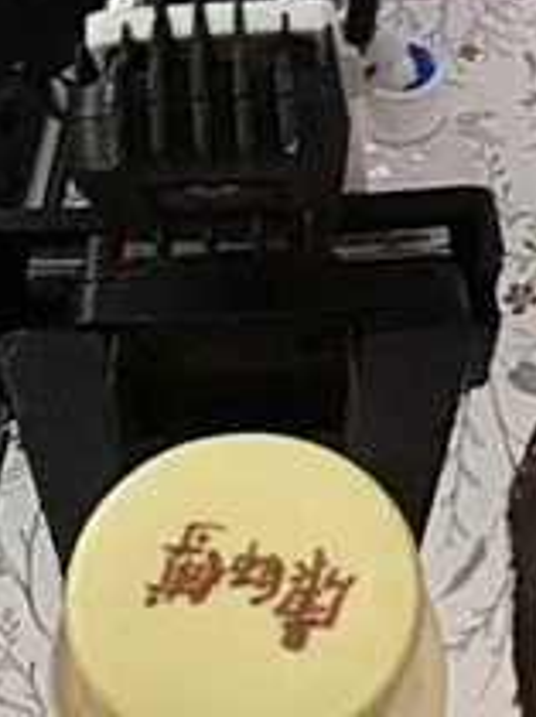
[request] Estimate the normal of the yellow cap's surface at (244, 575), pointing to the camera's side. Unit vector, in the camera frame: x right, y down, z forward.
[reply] [-0.02, -0.39, -0.92]
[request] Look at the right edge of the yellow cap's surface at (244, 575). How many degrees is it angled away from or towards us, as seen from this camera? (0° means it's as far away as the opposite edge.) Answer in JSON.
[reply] {"direction": "towards", "degrees": 2}
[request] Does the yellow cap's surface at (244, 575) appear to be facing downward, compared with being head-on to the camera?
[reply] No.
